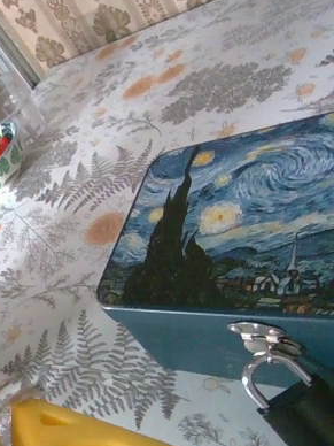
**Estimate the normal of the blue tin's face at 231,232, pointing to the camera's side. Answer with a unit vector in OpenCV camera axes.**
x=-0.42, y=-0.64, z=-0.64

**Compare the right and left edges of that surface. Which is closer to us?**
Right

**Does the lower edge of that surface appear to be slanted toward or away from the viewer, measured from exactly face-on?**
Toward

